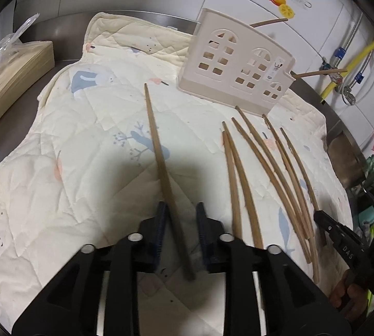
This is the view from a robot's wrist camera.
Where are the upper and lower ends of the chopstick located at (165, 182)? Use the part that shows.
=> (145, 83) and (191, 280)
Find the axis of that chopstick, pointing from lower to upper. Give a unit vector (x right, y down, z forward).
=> x=-0.27, y=-0.85, z=0.46
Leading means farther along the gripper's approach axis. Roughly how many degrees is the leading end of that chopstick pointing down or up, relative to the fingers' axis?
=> up by 45 degrees
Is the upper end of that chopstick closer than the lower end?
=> no
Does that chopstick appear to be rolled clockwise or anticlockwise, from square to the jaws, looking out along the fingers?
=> anticlockwise
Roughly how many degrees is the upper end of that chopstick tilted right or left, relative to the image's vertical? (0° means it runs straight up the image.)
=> left by 13 degrees
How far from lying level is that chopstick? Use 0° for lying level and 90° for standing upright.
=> 0 degrees
